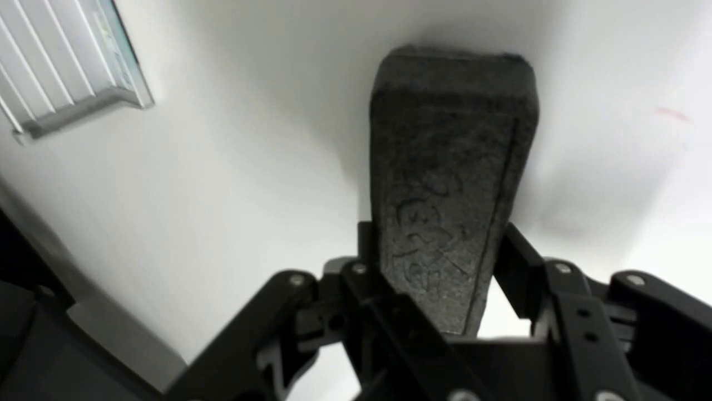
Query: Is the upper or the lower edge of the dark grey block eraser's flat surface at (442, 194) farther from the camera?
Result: the lower edge
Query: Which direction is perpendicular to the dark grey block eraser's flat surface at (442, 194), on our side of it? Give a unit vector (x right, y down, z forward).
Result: [-0.19, 0.52, -0.83]
